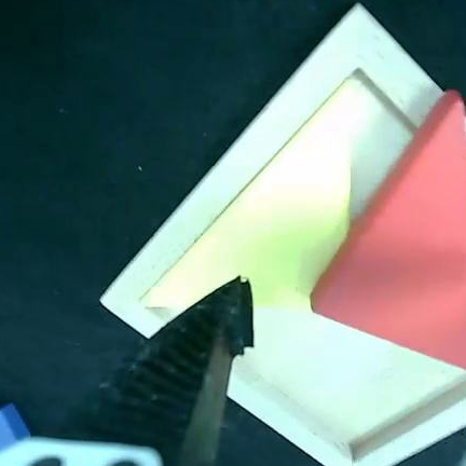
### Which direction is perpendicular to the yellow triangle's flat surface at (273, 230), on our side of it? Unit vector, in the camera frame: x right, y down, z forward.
(-0.14, 0.48, -0.86)

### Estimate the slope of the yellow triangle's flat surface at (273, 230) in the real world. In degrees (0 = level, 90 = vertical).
1°.

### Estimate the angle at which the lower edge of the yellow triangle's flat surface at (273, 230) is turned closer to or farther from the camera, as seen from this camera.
Farther from the camera by 29°.

